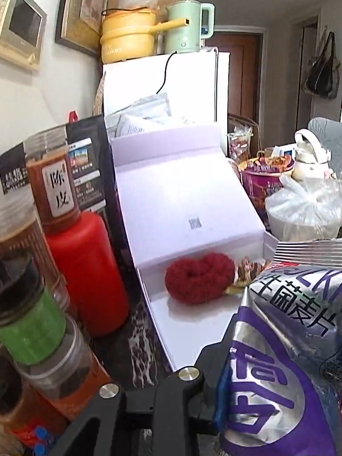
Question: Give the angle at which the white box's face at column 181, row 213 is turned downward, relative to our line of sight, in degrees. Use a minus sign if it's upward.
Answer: -37

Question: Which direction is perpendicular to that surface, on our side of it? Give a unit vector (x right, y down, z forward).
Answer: [-0.02, -0.57, -0.82]

